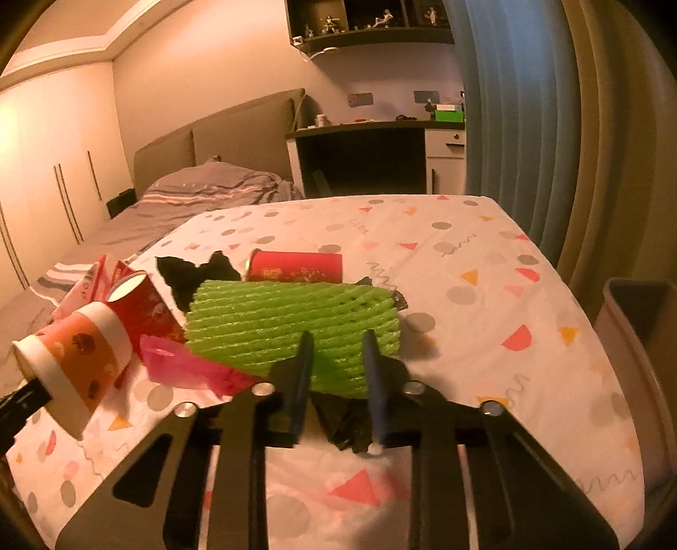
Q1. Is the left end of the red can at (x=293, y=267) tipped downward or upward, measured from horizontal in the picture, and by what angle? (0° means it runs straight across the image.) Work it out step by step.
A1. Ends: left (x=244, y=265); right (x=343, y=269)
Result: 2 deg upward

